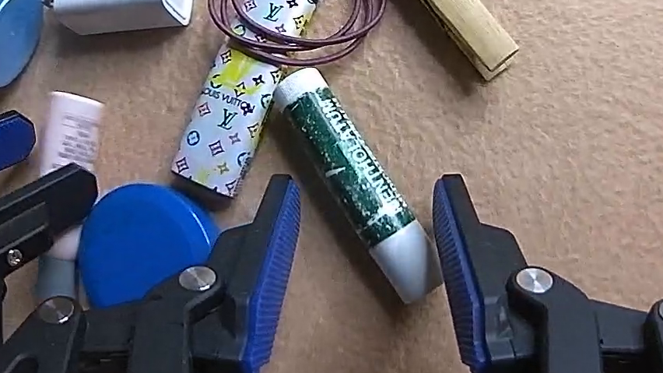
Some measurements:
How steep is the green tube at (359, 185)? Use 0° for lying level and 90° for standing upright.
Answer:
1 degree.
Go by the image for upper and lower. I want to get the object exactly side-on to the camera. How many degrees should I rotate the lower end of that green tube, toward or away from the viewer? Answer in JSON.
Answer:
{"turn": "away", "degrees": 6}
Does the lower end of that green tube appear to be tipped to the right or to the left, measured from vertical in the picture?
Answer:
Right.
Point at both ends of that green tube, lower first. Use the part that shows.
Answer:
(431, 294) and (289, 73)
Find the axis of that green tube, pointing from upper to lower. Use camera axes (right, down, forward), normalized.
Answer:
x=0.52, y=0.84, z=-0.13
